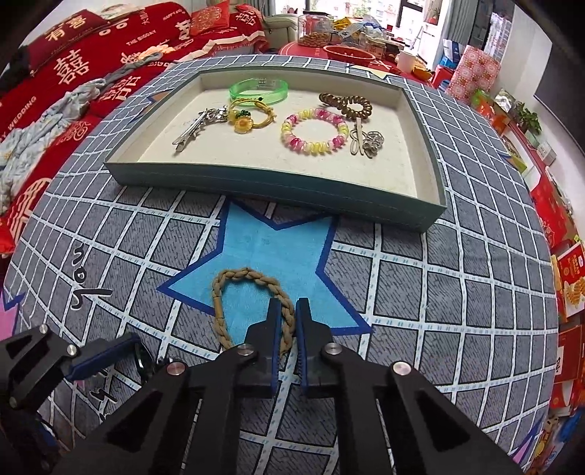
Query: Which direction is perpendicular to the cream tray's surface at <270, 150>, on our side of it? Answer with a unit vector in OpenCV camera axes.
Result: [0.02, -0.48, -0.88]
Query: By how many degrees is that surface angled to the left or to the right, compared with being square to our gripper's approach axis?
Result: to the left by 1 degree
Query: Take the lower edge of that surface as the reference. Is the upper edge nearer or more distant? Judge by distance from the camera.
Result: more distant
